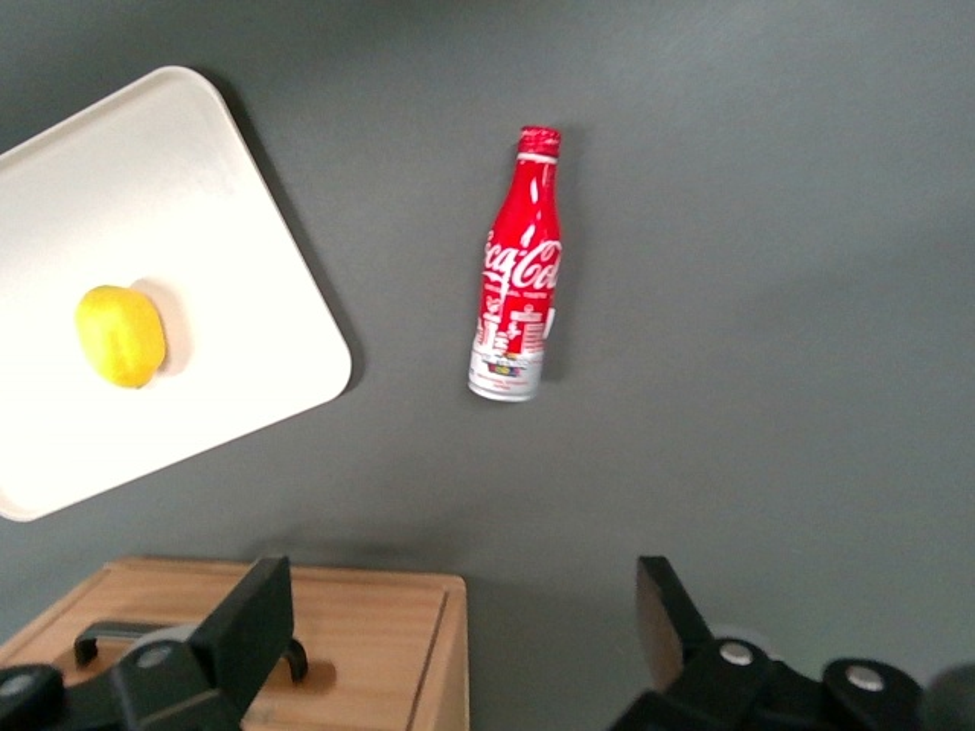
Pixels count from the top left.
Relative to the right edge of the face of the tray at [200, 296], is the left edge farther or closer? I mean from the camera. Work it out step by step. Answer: Normal (right, down, forward): [-0.09, 0.26, -0.96]
Result: Farther
